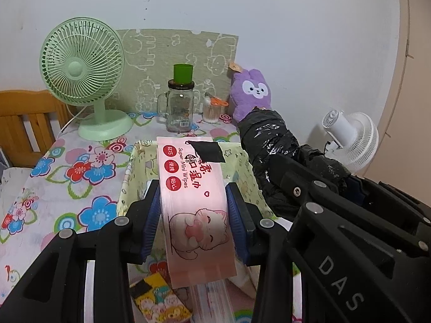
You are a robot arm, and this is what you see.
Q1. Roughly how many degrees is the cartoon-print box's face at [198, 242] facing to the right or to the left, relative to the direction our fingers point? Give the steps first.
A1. Normal (right, down, forward): x=0.33, y=-0.26, z=-0.91
Fingers: x=-0.12, y=-0.39, z=0.91
Result: 15° right

